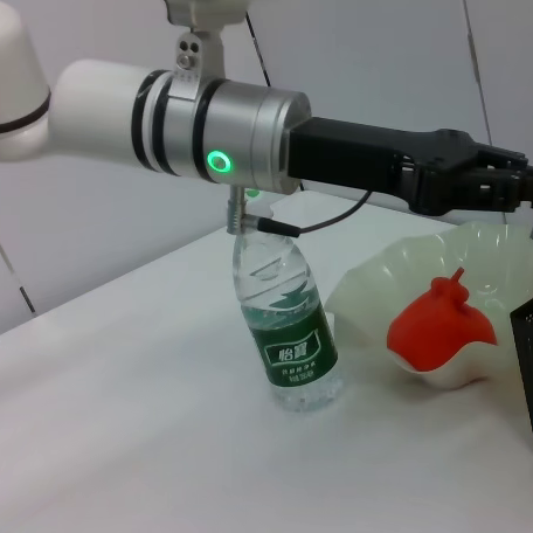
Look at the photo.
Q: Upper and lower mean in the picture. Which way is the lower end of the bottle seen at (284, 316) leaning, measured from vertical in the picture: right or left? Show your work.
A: Ends: lower (312, 410); upper (257, 224)
Result: Right
